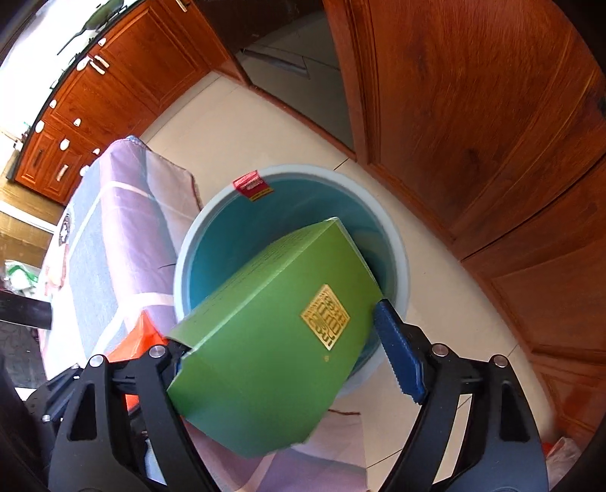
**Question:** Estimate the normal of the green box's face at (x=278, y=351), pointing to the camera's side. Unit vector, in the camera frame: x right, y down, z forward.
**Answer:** x=0.62, y=-0.23, z=-0.75

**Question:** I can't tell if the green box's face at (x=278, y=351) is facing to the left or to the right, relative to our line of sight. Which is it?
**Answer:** Right

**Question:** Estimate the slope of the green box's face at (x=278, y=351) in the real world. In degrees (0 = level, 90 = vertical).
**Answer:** 53°

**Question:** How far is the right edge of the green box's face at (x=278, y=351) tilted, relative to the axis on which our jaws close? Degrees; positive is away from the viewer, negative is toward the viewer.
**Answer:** 37

